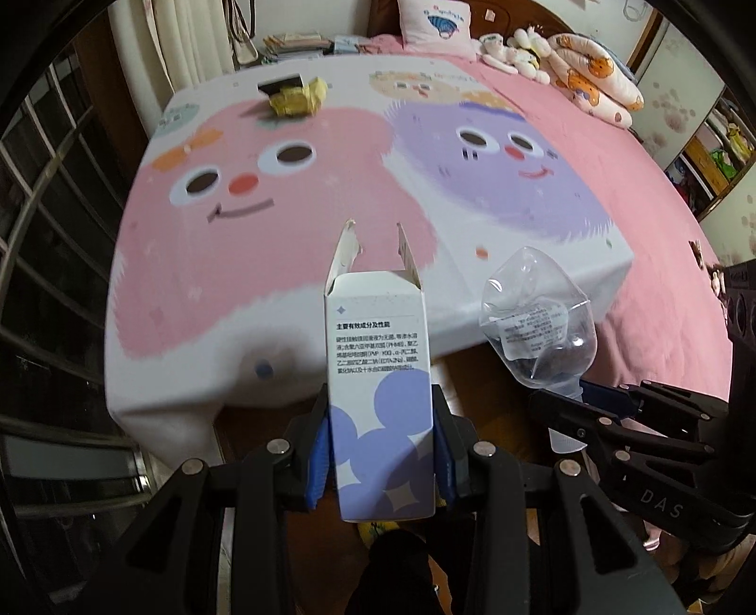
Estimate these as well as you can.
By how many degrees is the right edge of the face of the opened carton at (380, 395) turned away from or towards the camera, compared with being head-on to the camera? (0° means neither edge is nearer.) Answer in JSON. {"direction": "away", "degrees": 1}
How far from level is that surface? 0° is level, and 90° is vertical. 11°
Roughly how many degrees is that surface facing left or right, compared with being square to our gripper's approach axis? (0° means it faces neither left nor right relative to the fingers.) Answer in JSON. {"direction": "none", "degrees": 0}
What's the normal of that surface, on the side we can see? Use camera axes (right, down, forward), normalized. (0.01, -0.26, -0.97)
